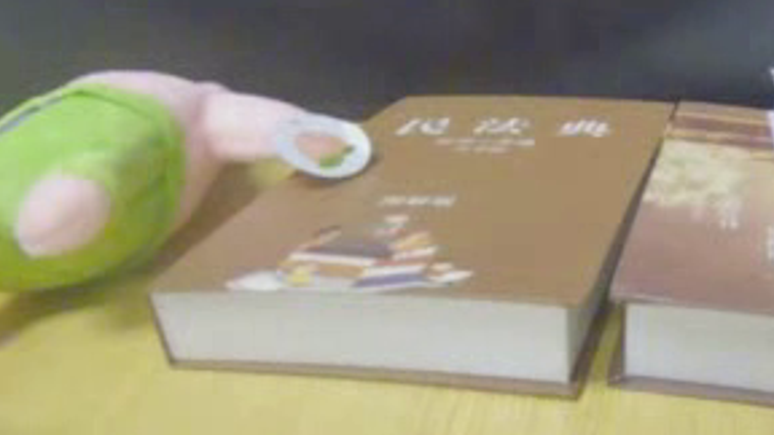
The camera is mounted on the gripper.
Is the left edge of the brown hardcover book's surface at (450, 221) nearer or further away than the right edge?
further away
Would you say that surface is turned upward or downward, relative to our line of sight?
upward
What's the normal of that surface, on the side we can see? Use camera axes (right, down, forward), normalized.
(-0.13, -0.91, -0.39)
